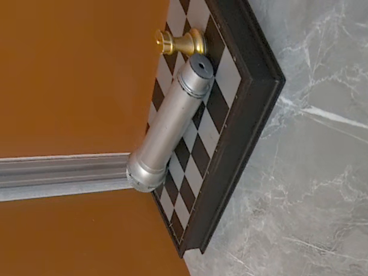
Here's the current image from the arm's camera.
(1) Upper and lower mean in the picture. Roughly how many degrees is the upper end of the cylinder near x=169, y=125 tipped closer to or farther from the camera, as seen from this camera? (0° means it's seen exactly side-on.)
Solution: 53 degrees closer.
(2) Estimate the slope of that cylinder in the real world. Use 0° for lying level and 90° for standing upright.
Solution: 3 degrees.
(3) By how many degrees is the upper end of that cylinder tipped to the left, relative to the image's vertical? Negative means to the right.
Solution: -27
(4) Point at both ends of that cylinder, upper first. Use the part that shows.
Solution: x=205, y=56 and x=136, y=189
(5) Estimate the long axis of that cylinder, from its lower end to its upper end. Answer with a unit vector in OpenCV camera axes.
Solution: [0.36, -0.51, -0.79]
